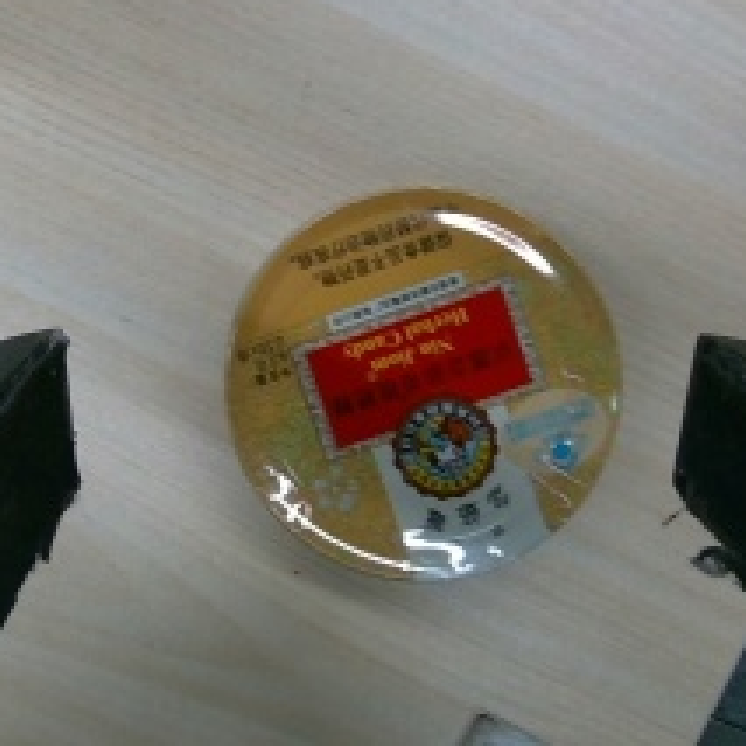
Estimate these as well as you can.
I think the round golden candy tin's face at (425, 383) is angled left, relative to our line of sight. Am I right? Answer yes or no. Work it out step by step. Normal (right, down, forward): x=0.08, y=0.08, z=-0.99
Result: no
